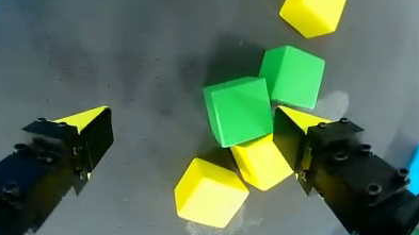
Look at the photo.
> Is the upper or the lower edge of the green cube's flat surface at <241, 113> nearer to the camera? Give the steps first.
Normal (right, down, forward): (0.18, 0.21, -0.96)
Result: the upper edge
